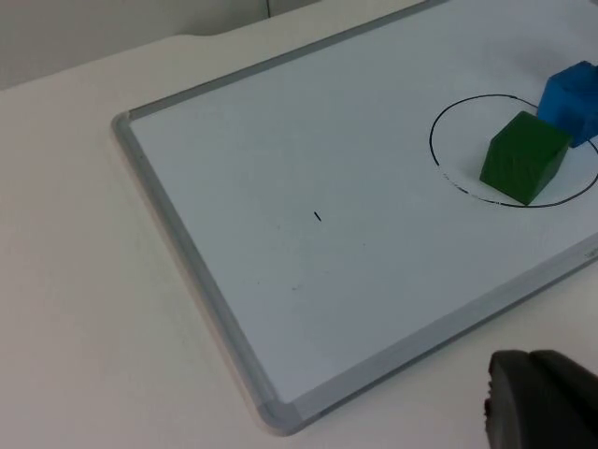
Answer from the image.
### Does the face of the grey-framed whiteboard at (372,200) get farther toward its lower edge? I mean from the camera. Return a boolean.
False

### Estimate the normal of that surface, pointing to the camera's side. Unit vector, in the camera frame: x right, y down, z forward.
[-0.06, -0.65, -0.76]

